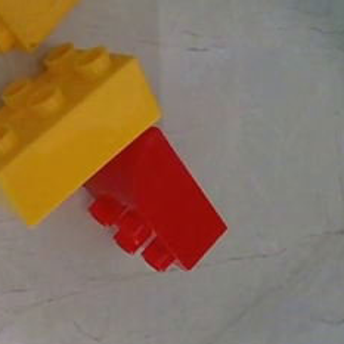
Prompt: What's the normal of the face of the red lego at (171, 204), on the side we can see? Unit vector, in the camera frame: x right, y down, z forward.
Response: (0.62, 0.26, -0.74)

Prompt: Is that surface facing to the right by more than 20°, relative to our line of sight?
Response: yes

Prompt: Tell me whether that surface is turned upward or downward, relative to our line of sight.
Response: down

